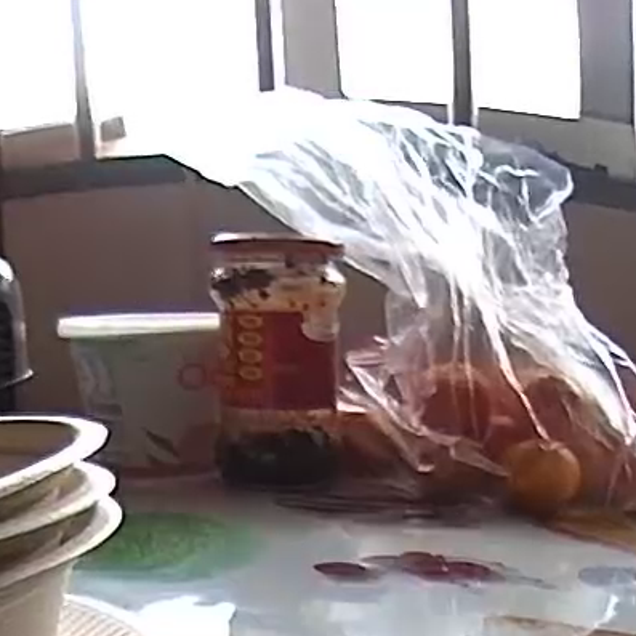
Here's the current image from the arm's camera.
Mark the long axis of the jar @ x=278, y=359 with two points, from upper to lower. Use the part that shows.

x=278, y=234 and x=277, y=486

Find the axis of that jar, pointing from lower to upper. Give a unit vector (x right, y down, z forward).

[0.03, -1.00, -0.05]

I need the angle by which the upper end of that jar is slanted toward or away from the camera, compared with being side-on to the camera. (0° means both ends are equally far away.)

Toward the camera by 5°

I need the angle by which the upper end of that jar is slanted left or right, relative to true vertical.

Right by 1°

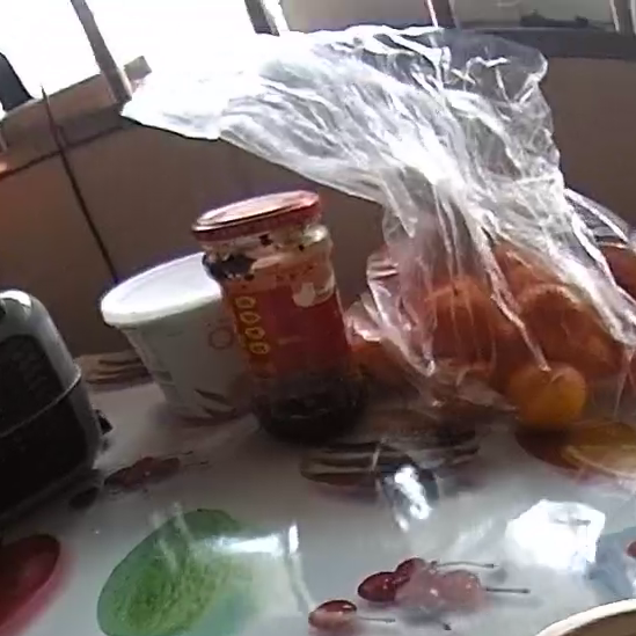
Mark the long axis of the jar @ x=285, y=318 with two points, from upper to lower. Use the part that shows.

x=253, y=198 and x=315, y=441

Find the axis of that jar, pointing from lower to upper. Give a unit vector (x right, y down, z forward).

[-0.18, -0.92, -0.34]

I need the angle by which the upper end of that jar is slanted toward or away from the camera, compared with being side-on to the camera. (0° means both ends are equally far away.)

Toward the camera by 20°

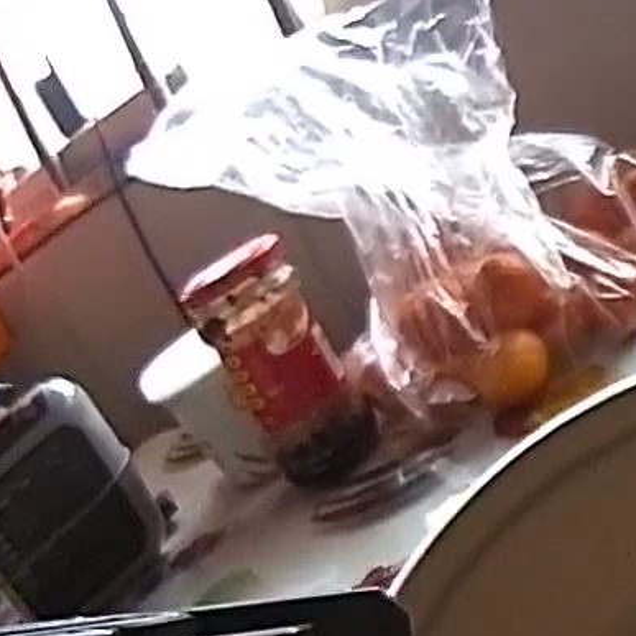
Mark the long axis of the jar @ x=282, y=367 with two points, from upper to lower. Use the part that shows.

x=224, y=255 and x=344, y=477

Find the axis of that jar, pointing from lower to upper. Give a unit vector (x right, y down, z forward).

[-0.47, -0.85, -0.22]

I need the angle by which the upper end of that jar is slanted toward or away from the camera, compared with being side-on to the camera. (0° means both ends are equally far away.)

Toward the camera by 14°

